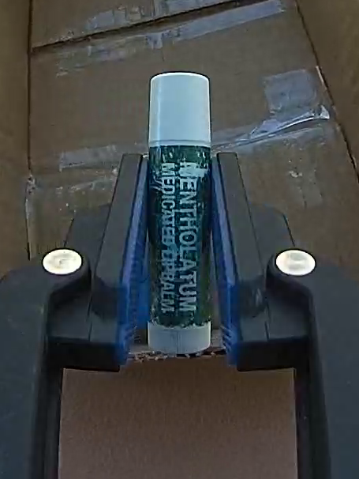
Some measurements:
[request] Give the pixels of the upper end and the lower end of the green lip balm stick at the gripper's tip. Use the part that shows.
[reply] (180, 71) and (182, 356)
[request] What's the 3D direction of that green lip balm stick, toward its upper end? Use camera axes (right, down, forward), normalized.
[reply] x=-0.01, y=-0.99, z=-0.10
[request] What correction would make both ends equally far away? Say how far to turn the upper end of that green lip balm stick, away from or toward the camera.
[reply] Turn it away from the camera by 3 degrees
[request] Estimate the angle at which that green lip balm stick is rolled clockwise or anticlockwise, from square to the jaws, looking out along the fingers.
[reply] Anticlockwise by 1 degree
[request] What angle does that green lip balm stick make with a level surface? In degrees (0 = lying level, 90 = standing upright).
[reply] 16 degrees
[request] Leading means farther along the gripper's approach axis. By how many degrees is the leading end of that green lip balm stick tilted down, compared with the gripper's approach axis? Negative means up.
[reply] -58
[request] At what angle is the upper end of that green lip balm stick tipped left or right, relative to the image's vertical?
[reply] 0 degrees
